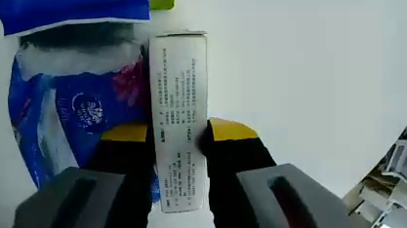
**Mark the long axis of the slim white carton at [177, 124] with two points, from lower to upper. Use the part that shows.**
[182, 212] and [174, 32]

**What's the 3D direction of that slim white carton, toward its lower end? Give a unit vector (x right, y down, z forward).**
(0.03, 0.97, 0.25)

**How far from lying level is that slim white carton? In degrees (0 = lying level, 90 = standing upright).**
10 deg.

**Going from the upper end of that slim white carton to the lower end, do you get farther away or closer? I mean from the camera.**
Farther away.

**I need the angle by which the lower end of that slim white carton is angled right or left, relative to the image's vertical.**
Right by 3 deg.

